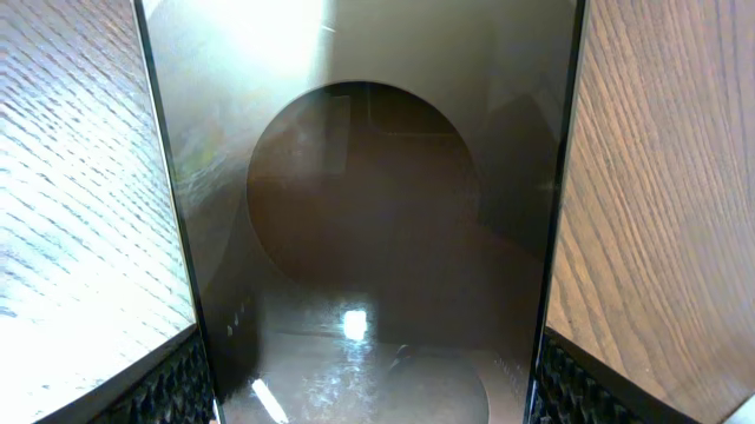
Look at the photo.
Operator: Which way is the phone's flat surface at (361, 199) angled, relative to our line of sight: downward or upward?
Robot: Down.
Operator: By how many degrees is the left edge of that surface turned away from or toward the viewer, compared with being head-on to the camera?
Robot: Away by 6°.
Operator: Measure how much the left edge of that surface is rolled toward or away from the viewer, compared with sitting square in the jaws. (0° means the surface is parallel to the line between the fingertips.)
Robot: Away by 3°.
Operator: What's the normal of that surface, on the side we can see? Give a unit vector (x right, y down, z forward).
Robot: x=-0.06, y=0.27, z=-0.96
